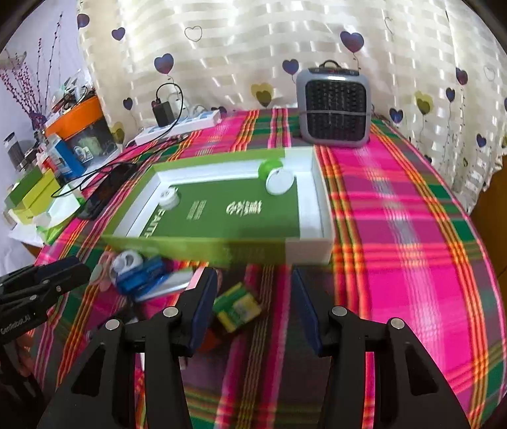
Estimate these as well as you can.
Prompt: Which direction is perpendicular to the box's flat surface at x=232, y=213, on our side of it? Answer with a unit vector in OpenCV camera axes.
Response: x=-0.15, y=-0.70, z=-0.70

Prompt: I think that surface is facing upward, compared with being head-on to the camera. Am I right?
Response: yes

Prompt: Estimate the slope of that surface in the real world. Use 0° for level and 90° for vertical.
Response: 1°

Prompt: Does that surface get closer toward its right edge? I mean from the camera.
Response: yes

